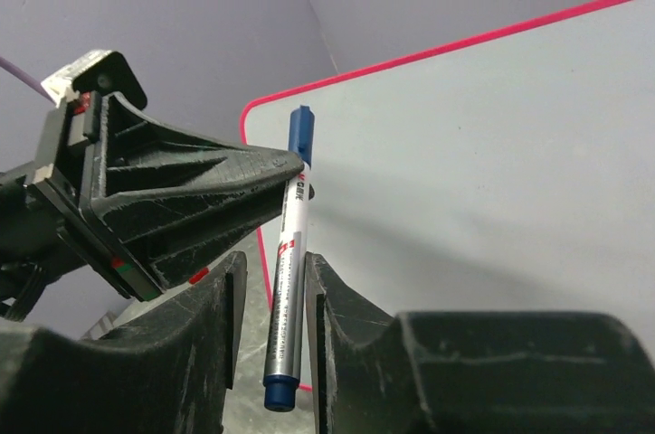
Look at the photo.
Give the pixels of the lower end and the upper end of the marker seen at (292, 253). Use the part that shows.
(277, 411) and (305, 106)
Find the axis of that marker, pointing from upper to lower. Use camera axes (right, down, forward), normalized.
[-0.02, 0.76, -0.65]
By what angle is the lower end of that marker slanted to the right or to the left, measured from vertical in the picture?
Left by 5°.
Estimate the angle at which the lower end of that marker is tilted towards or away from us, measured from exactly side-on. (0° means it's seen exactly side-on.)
Towards by 41°.
